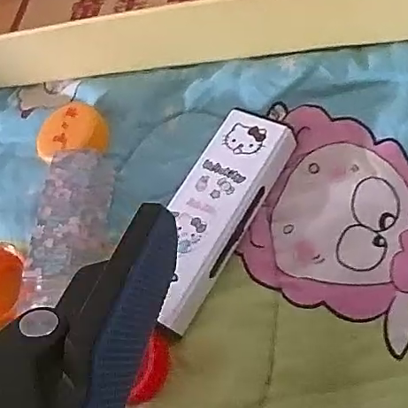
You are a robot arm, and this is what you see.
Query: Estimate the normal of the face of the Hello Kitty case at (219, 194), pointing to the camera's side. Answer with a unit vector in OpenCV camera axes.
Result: (-0.36, -0.46, -0.81)
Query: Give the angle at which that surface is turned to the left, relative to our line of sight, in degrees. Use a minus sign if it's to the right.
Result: 23
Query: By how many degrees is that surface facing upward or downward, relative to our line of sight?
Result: 30 degrees upward
